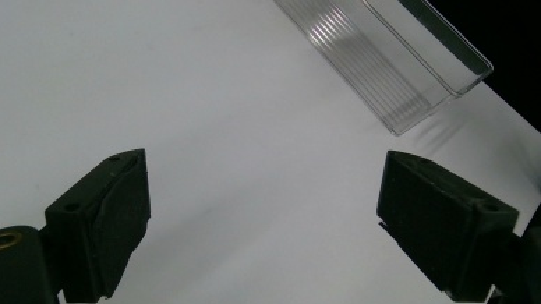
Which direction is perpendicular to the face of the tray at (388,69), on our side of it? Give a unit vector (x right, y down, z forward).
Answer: [-0.83, 0.42, -0.36]
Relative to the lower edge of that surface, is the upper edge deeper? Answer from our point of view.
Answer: no
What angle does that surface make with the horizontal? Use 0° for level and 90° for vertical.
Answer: 76°
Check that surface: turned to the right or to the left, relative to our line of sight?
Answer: to the left
